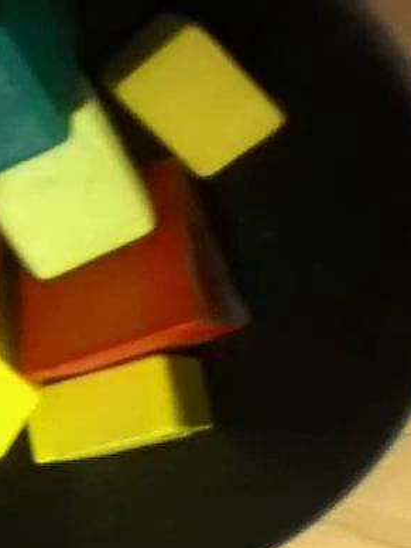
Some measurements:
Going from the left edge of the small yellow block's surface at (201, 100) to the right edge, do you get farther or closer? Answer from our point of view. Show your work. Normal (right, down, forward): (-0.15, 0.59, -0.80)
Result: closer
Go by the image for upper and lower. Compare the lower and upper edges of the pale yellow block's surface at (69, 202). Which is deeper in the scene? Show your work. Normal (right, down, forward): (0.12, 0.58, -0.81)
Result: the lower edge
